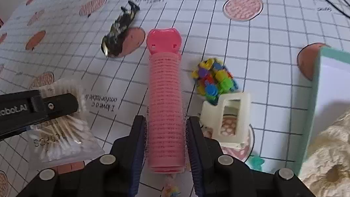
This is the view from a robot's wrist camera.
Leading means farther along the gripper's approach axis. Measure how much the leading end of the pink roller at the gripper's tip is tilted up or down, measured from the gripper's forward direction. Up by 39 deg
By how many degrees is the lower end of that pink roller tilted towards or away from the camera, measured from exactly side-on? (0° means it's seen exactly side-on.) Towards by 31 deg
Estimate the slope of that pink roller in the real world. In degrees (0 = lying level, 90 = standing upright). 1 deg
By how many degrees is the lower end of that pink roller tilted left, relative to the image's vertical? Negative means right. 0
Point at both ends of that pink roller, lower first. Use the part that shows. (165,173) and (165,28)
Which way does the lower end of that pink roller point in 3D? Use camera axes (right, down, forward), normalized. (0.03, 0.88, -0.47)
